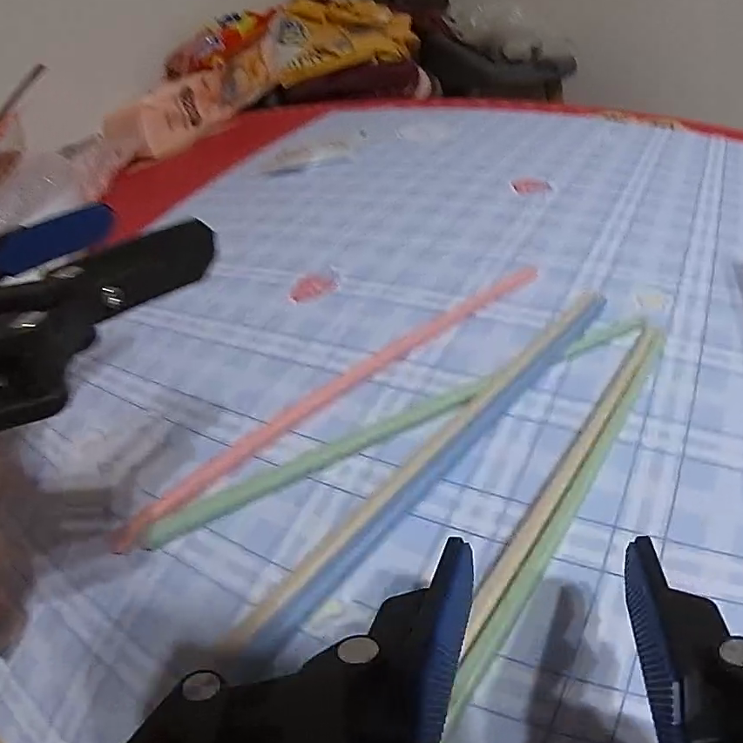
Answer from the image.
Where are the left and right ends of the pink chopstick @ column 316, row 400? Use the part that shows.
column 112, row 546 and column 536, row 270
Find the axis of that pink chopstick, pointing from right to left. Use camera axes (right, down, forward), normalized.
[-0.81, 0.49, -0.31]
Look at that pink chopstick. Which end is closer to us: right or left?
Left.
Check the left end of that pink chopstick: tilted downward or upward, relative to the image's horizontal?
Down.
